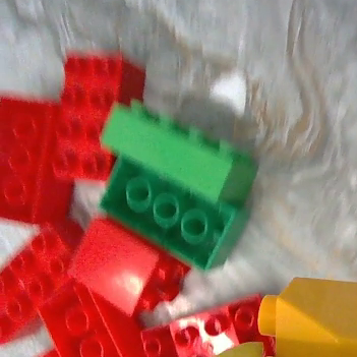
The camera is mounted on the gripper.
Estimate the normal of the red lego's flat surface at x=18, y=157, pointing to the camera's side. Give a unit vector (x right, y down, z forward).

[-0.41, -0.05, -0.91]

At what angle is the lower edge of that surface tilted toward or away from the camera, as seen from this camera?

toward by 6°

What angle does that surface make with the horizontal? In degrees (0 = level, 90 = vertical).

6°

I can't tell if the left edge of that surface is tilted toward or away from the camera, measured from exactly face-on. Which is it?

away

